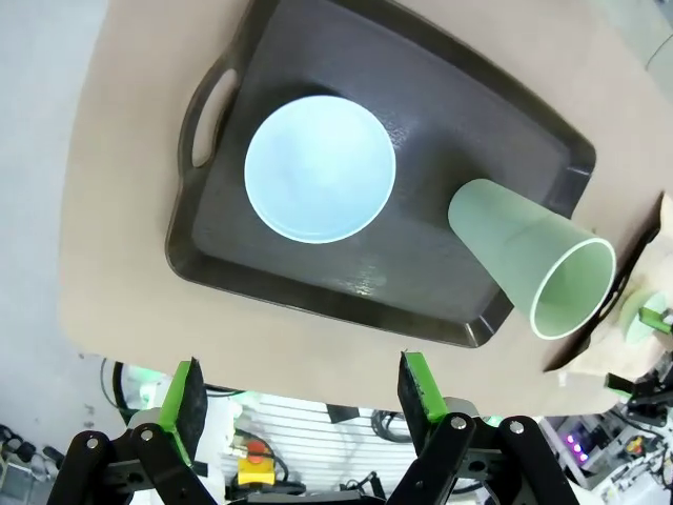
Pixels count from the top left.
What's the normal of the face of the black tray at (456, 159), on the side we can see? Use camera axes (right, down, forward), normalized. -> (0.18, 0.46, -0.87)
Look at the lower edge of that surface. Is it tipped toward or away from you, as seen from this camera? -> Away from me
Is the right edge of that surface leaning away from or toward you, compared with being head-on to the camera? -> Away from me
